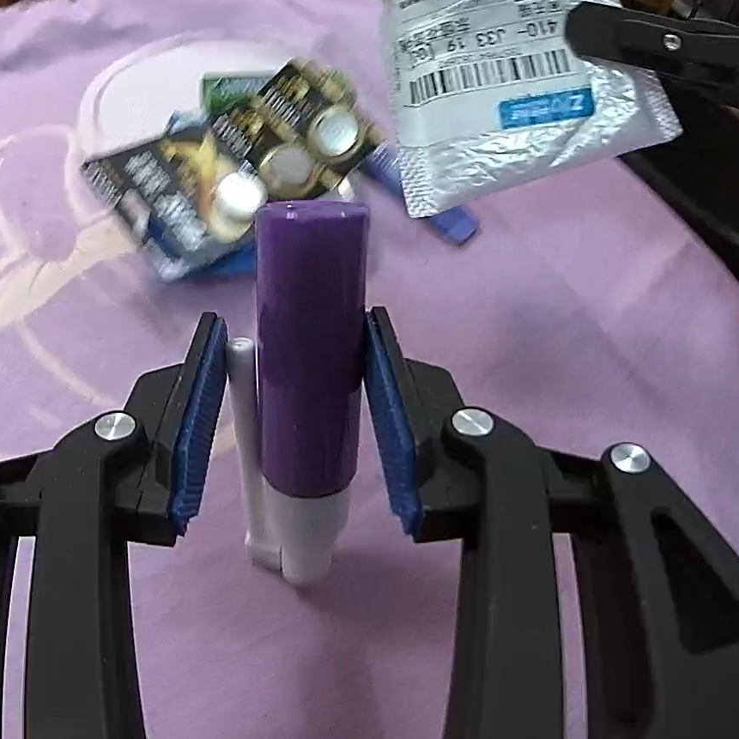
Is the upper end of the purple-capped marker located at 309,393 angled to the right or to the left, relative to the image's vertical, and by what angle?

right by 2°

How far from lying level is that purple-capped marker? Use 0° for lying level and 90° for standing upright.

54°

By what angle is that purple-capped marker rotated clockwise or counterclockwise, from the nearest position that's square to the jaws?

CW by 1°

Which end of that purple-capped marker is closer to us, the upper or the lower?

upper

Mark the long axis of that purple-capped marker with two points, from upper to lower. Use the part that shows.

315,200 and 302,584

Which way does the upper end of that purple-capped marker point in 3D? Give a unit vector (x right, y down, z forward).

x=0.06, y=-0.89, z=-0.44

